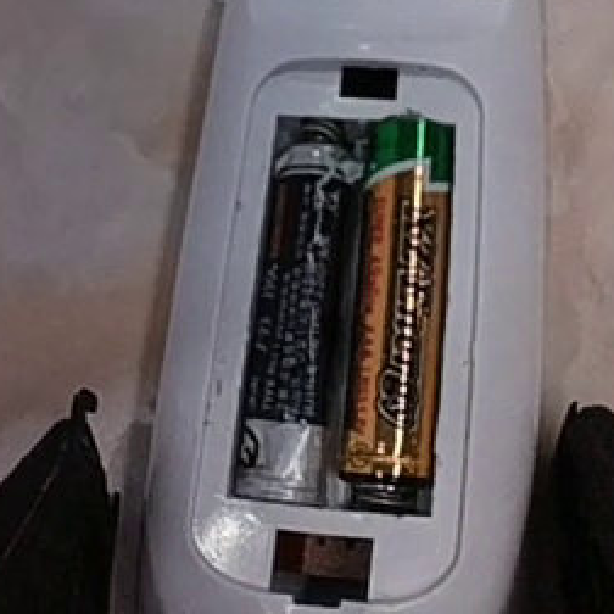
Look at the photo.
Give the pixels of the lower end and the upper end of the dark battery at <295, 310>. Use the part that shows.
<274, 501> and <316, 119>
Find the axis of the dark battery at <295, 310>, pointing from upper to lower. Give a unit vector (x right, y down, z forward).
(-0.10, 0.98, -0.18)
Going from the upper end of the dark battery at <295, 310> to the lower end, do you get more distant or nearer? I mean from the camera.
Nearer.
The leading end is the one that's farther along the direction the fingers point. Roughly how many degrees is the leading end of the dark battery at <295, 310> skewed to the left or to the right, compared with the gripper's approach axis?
To the right by 8 degrees.
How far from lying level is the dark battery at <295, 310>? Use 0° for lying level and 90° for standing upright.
1 degree.
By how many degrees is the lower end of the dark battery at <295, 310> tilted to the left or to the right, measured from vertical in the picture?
To the left by 6 degrees.
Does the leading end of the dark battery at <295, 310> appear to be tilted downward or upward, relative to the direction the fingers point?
Upward.
